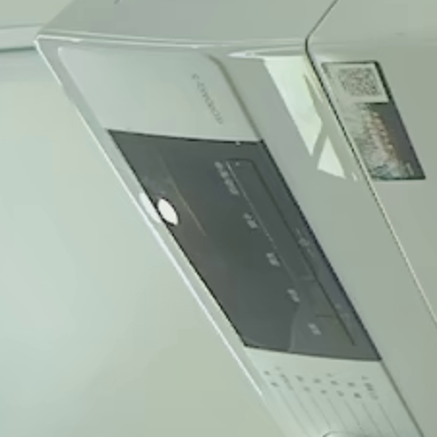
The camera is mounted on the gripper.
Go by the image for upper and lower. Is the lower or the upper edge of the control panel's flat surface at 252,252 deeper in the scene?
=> The lower edge
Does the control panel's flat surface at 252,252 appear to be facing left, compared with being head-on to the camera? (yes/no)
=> Yes
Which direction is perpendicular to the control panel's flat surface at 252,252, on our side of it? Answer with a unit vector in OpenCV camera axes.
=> (-0.47, 0.67, -0.57)
